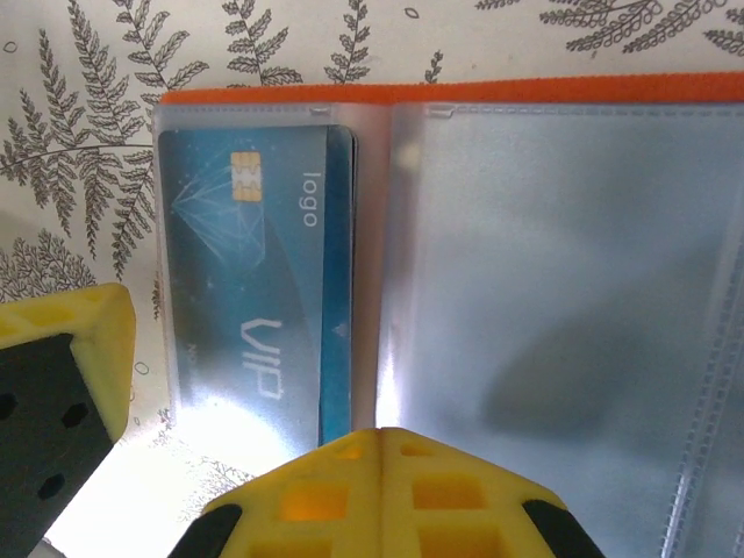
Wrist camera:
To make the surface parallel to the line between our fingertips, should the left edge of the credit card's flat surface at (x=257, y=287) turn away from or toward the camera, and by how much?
Turn it 23 deg toward the camera.
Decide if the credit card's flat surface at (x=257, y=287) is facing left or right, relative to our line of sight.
Left.
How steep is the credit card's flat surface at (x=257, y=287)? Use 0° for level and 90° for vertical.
1 deg.
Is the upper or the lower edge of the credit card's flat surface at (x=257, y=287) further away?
Lower.
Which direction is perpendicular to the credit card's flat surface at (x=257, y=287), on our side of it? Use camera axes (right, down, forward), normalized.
x=-0.39, y=0.20, z=-0.90
